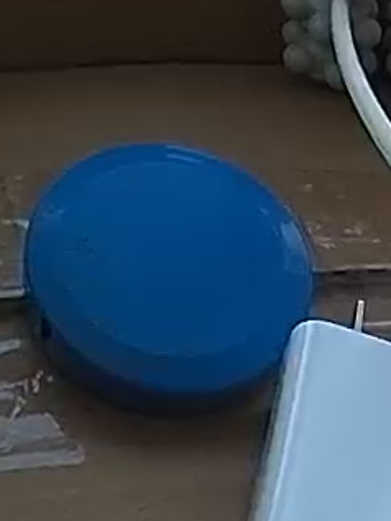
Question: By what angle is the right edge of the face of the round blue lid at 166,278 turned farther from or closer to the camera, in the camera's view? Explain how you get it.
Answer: Normal (right, down, forward): x=0.16, y=-0.50, z=-0.85
Result: 9° farther.

